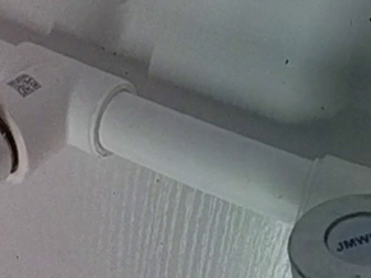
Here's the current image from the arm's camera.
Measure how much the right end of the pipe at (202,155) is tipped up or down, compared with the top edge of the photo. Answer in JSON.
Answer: {"direction": "down", "degrees": 22}
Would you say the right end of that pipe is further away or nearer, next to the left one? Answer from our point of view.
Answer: nearer
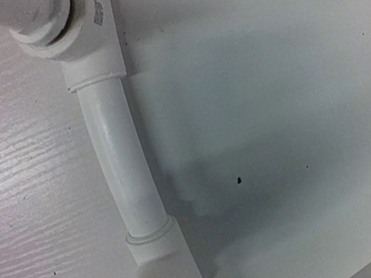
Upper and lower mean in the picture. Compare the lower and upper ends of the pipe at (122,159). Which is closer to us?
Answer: the upper end
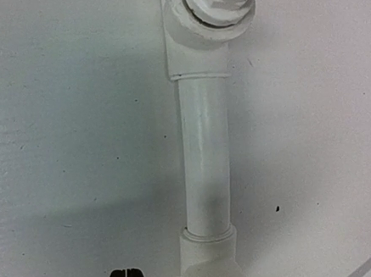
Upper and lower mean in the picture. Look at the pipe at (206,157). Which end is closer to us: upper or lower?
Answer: the upper end
